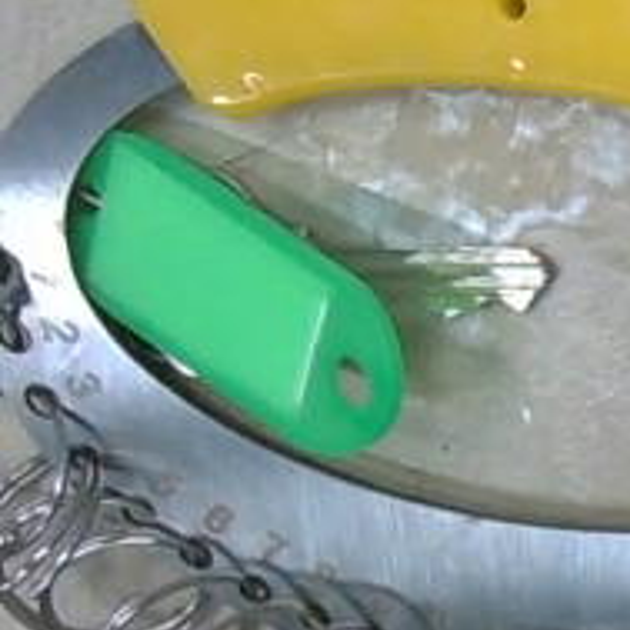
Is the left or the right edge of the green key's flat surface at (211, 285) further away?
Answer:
Left
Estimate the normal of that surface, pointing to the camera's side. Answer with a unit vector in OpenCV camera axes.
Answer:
[-0.73, 0.09, -0.67]
